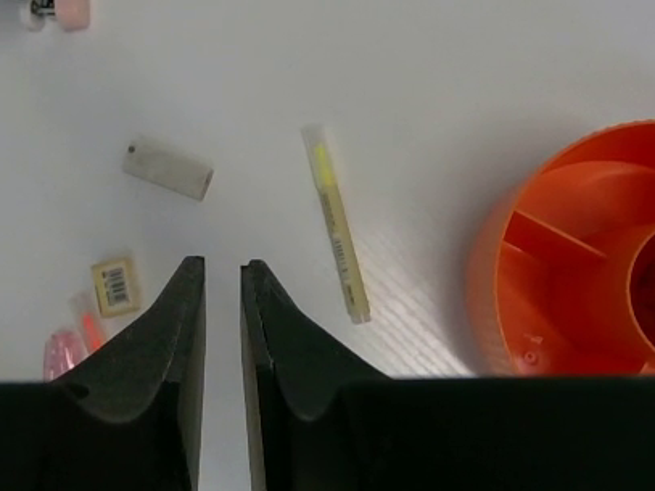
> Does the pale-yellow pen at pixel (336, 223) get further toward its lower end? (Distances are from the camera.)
no
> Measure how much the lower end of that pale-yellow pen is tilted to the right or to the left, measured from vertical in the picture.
right by 14 deg
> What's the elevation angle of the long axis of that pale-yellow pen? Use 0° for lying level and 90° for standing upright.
2 deg
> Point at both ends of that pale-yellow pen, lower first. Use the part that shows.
(361, 323) and (312, 125)
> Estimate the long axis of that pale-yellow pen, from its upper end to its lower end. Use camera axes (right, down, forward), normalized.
(0.23, 0.96, -0.14)
